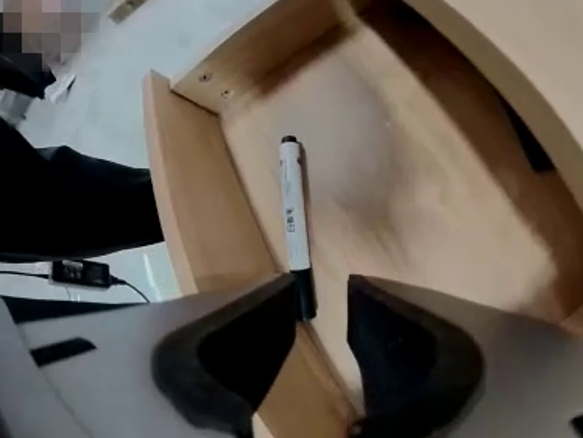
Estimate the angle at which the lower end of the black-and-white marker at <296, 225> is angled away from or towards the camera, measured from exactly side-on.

2 degrees away

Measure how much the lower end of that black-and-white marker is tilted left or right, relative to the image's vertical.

7 degrees right

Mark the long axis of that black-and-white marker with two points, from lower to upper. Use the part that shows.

<309, 320> and <287, 136>

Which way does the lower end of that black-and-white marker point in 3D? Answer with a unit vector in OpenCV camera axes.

x=0.12, y=0.99, z=0.00

